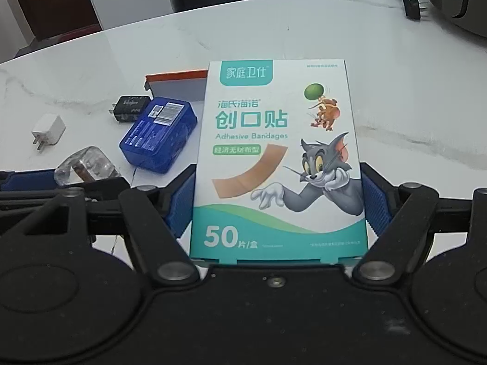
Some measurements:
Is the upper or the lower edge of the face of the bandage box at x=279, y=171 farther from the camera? Upper
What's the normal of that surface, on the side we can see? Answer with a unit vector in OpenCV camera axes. (-0.09, -0.36, -0.93)
